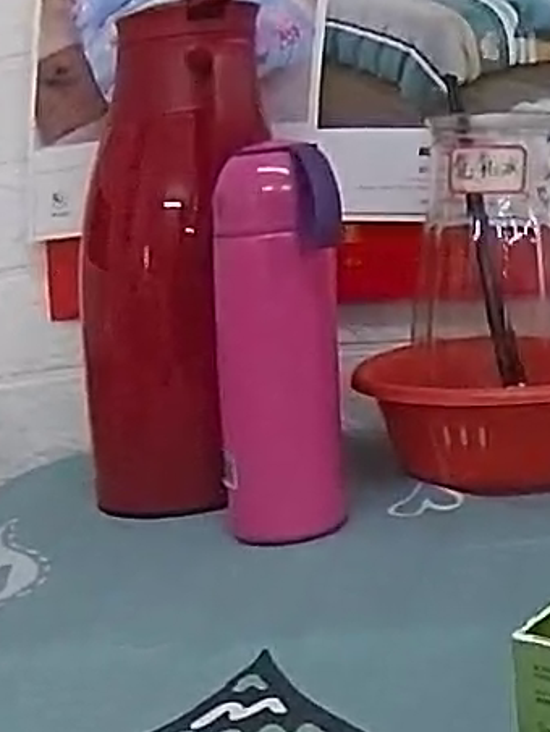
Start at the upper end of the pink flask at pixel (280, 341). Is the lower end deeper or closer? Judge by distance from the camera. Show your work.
Ends: lower (294, 543); upper (278, 140)
Axis, upper to lower (right, down, forward): (0.08, 0.97, 0.22)
Result: deeper
